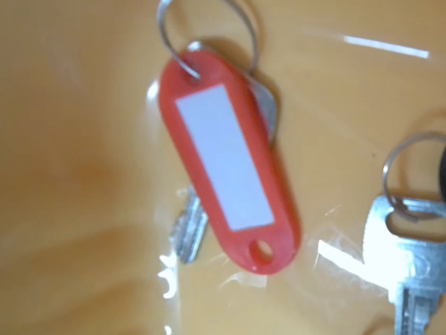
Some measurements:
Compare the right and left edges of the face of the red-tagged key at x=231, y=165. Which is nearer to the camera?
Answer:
Right
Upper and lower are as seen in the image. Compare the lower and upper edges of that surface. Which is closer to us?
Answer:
Upper
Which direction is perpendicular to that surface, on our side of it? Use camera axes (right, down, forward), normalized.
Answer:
x=-0.55, y=0.26, z=-0.79
